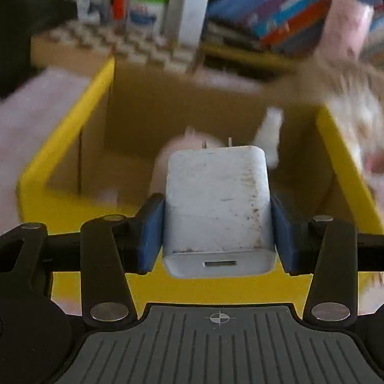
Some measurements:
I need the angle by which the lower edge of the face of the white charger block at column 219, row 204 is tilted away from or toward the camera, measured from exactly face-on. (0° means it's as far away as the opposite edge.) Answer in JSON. {"direction": "toward", "degrees": 29}
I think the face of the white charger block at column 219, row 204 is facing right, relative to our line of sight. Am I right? no
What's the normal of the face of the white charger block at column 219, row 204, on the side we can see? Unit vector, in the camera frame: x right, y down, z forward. (-0.21, -0.51, -0.83)
